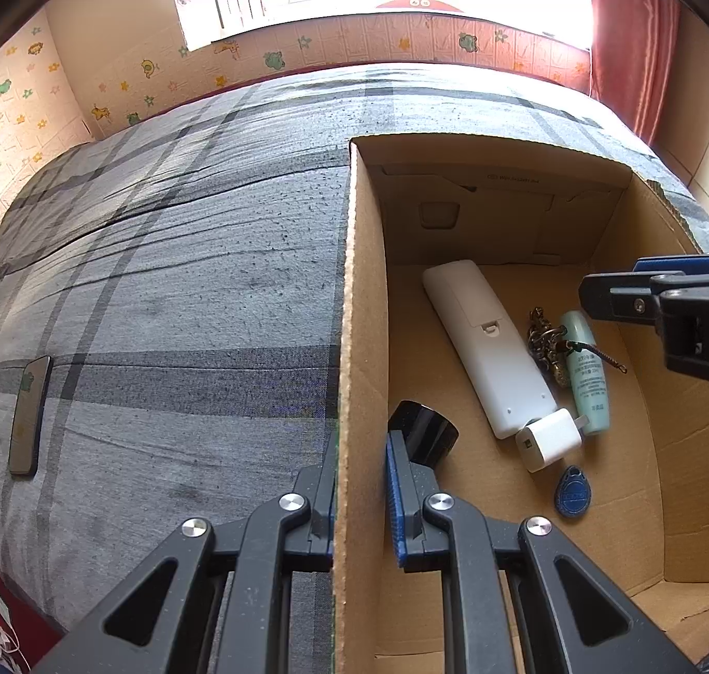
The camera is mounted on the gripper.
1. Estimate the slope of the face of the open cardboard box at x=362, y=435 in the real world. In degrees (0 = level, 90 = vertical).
77 degrees.
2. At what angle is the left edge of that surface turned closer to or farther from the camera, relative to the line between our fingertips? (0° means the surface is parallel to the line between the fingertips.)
70 degrees closer.
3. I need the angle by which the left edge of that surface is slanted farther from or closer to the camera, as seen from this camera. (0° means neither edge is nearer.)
72 degrees closer.
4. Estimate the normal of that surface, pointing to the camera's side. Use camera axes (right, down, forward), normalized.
x=0.94, y=-0.15, z=-0.31
